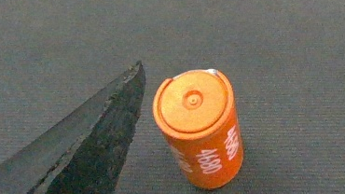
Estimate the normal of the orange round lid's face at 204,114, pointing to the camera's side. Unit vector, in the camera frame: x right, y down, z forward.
x=-0.21, y=-0.51, z=-0.83
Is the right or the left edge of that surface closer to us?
Right
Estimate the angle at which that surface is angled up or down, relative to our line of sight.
Up by 29°
